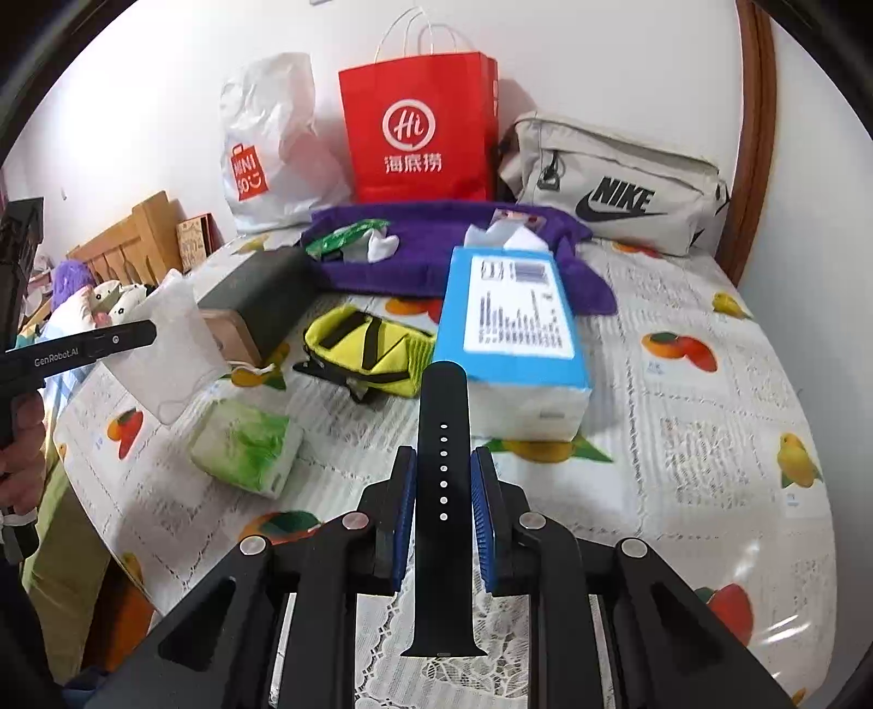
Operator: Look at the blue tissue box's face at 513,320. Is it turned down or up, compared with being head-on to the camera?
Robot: up
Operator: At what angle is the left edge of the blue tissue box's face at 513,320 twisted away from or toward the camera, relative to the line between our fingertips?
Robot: away by 3 degrees
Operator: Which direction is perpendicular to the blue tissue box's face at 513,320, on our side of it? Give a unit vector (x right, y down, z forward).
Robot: x=-0.06, y=-0.71, z=-0.70
